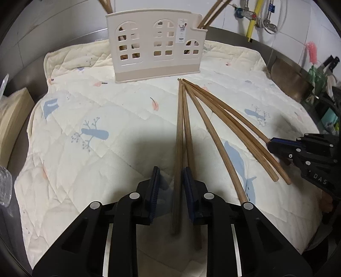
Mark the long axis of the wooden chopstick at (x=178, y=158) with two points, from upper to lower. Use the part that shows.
(x=180, y=81) and (x=175, y=234)

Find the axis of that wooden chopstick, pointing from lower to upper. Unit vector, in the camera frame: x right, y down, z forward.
[0.06, -0.80, 0.60]

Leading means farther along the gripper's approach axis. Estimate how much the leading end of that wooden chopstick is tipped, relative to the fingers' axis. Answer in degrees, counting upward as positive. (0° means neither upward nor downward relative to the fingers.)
37

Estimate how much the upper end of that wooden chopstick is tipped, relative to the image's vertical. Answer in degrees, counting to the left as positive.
-2

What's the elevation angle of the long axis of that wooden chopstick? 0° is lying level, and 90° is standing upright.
0 deg

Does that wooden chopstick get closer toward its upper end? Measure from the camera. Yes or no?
No

